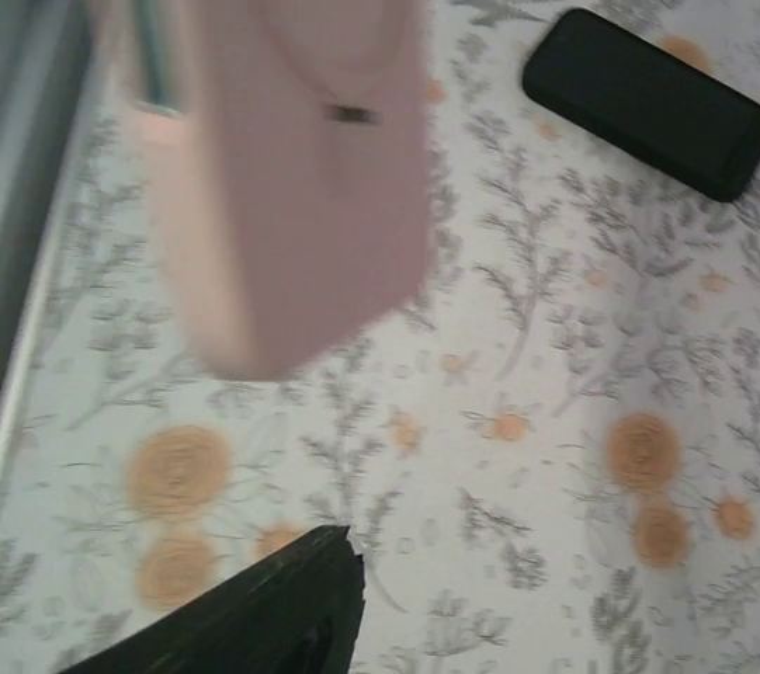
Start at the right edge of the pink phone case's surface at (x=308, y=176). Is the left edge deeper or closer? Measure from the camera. closer
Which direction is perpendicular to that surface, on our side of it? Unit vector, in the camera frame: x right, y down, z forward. (0.86, 0.11, -0.50)
